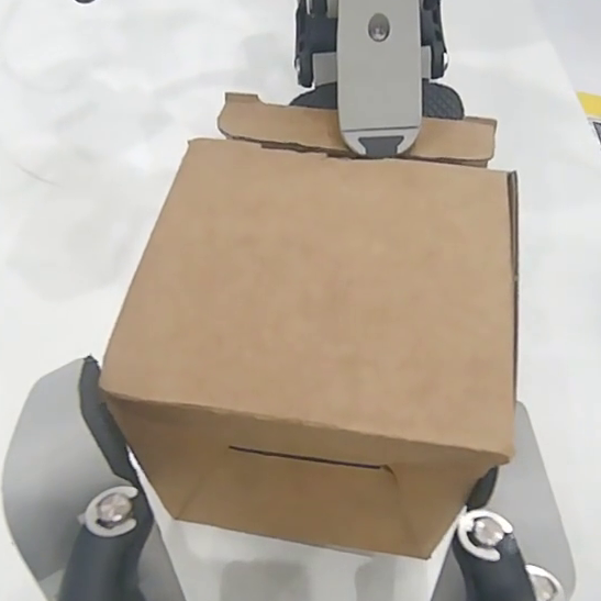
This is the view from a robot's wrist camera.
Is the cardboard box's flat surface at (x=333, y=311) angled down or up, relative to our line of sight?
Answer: up
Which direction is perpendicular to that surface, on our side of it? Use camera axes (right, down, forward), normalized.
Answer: x=0.02, y=-0.60, z=-0.80
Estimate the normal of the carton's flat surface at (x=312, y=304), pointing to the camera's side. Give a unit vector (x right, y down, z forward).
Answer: x=0.01, y=-0.60, z=-0.80
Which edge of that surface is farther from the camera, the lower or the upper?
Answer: upper
